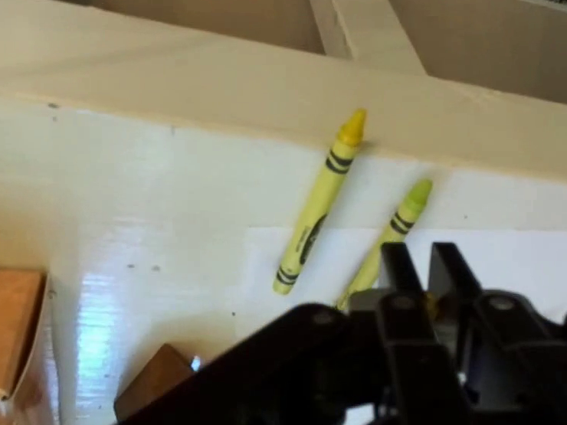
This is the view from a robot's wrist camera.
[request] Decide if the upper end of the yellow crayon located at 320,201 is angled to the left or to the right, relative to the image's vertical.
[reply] Right
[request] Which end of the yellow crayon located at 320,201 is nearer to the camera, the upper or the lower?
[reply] Upper
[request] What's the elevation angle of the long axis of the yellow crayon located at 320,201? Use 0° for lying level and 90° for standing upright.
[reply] 0°
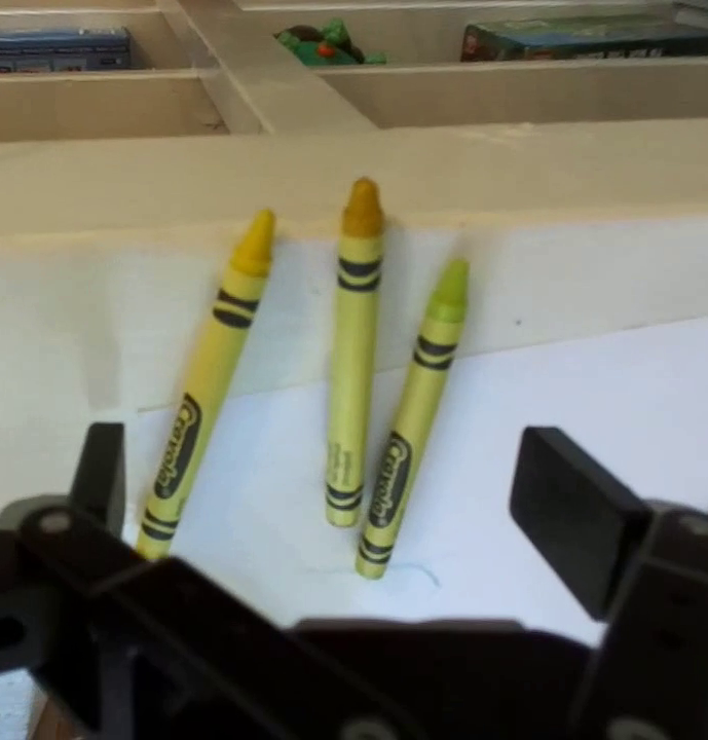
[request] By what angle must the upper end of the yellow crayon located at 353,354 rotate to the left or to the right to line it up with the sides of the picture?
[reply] Turn it 4° left
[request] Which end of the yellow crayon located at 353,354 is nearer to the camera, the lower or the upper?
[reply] Upper
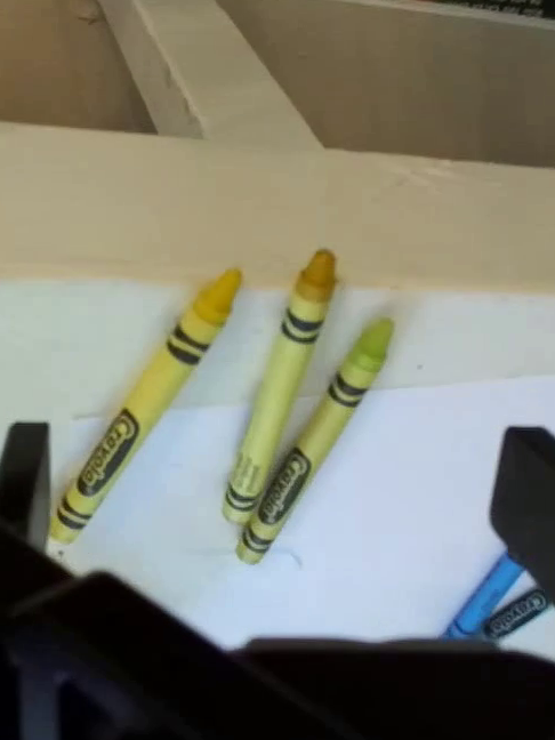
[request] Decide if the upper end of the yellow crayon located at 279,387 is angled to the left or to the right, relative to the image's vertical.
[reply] Right
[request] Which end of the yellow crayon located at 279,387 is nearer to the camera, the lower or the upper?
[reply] Upper
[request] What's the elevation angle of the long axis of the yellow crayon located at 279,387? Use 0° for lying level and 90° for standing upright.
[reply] 0°
